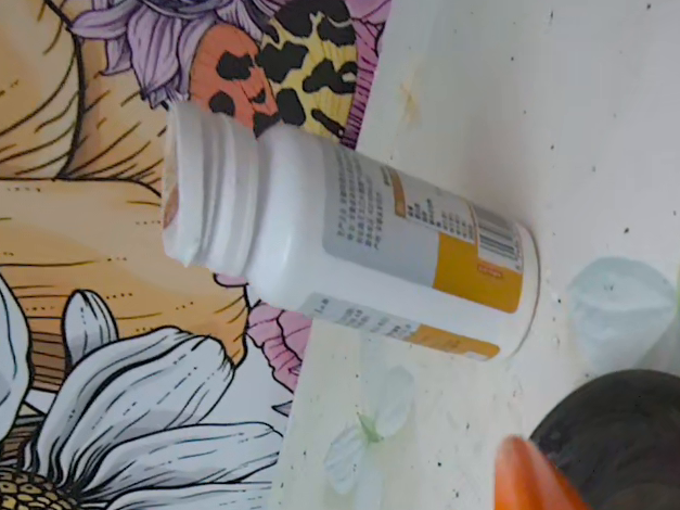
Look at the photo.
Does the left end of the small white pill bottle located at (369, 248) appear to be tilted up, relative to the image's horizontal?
yes
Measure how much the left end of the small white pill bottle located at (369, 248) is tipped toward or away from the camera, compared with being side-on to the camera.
15° toward
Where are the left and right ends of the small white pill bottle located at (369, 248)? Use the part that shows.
(162, 173) and (534, 309)
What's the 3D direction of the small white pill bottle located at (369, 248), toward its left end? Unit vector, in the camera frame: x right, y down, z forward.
x=-0.94, y=-0.24, z=-0.22
